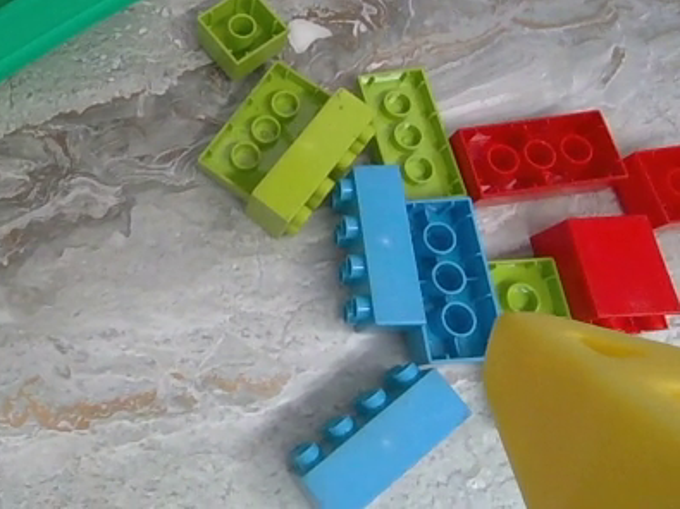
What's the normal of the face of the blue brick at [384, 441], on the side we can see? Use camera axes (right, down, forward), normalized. x=0.24, y=-0.19, z=-0.95
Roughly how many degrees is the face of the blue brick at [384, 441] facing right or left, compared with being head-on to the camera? Right by 16 degrees
